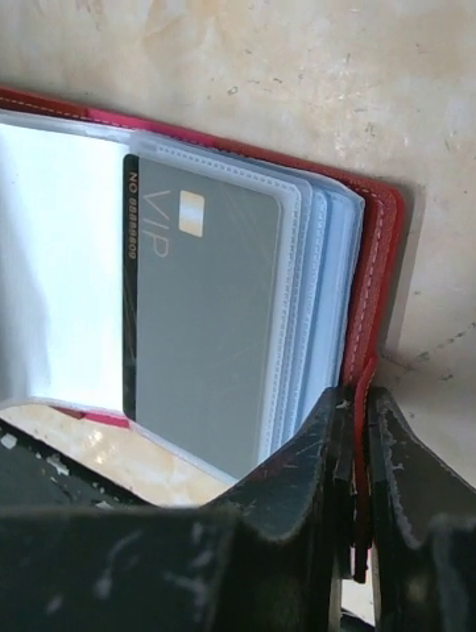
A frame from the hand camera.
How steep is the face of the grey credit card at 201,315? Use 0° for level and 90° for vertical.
2 deg.
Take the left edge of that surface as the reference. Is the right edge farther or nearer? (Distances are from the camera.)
Nearer.
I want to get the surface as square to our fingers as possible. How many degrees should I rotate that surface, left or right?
Turn it right by 33 deg.
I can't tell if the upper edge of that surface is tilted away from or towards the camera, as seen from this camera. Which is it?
Towards the camera.
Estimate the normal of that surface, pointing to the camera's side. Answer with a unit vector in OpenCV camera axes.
x=-0.65, y=0.28, z=-0.70
